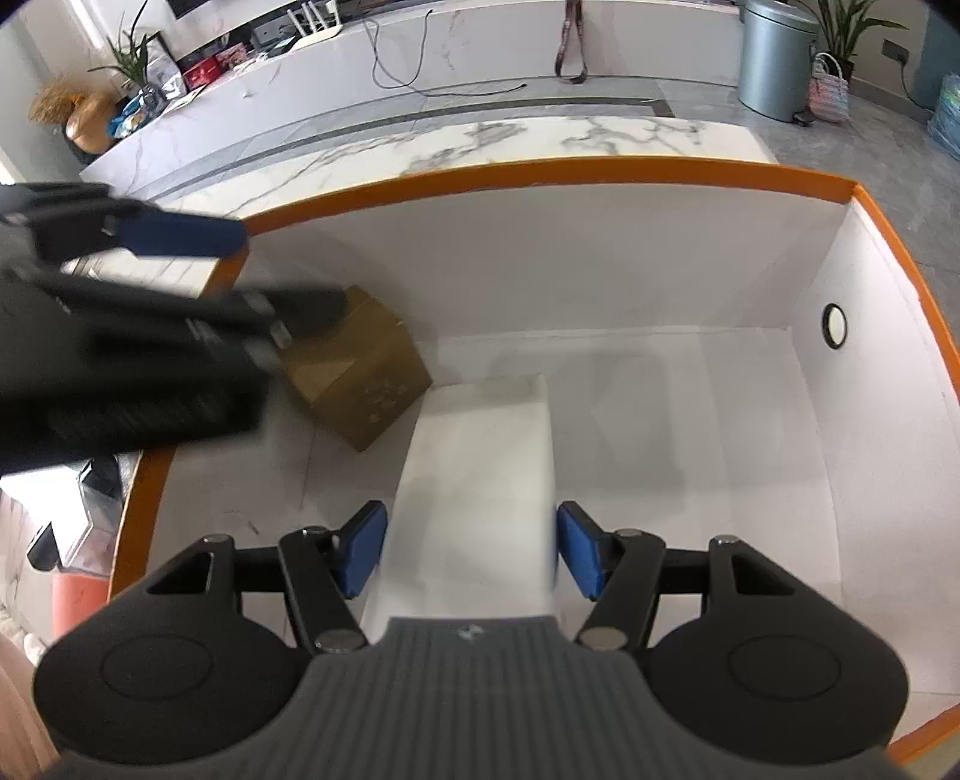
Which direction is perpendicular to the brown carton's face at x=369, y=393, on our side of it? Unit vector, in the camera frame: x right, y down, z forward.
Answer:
(0.66, 0.52, -0.53)
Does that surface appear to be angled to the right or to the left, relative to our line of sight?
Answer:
right
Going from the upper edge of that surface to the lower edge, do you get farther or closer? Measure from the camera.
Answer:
farther
